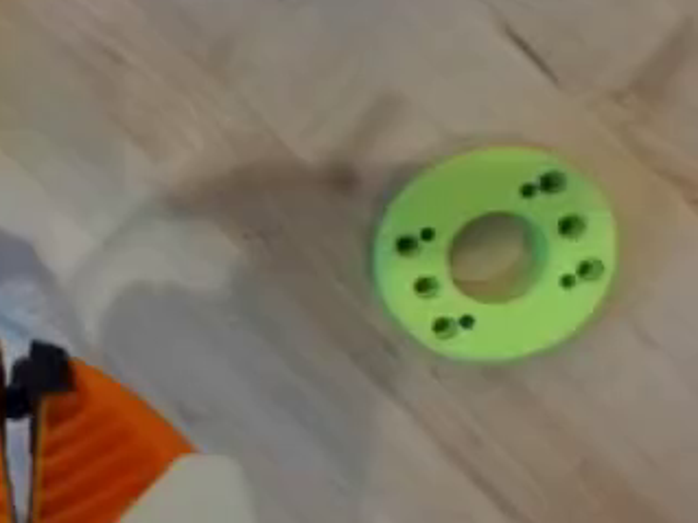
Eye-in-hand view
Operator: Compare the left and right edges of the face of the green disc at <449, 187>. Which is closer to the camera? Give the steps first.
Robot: Normal (right, down, forward): (0.18, 0.03, -0.98)
Result: Left.
